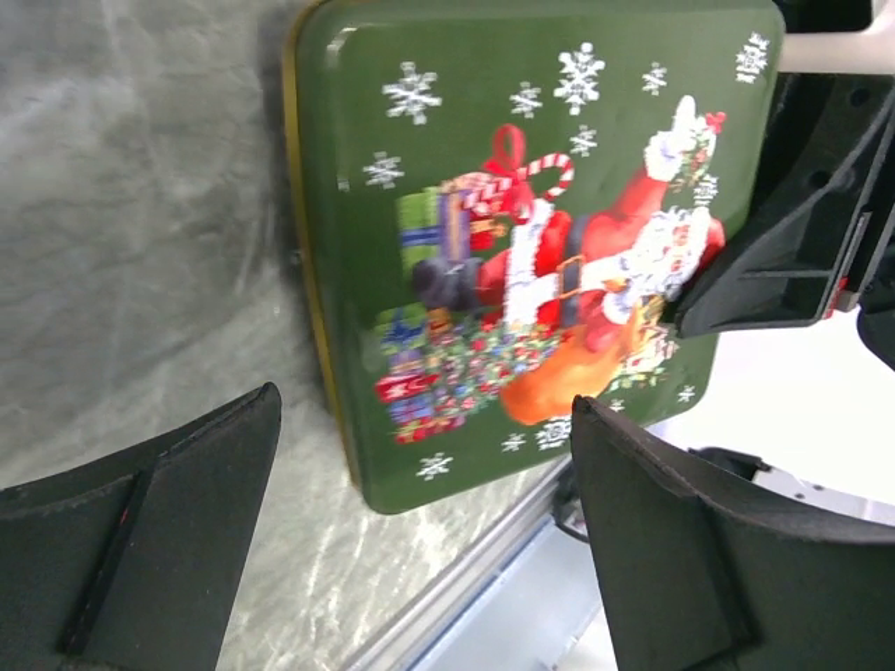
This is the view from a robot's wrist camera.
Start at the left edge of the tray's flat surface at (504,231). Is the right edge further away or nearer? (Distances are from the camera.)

further away

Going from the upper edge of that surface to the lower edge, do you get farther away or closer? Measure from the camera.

farther away

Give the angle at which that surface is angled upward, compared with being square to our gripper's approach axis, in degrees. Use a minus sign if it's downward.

21

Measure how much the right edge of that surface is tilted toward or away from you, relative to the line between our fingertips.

away from me by 26 degrees

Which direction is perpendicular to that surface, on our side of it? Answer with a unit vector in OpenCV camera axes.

(0.43, 0.44, -0.79)

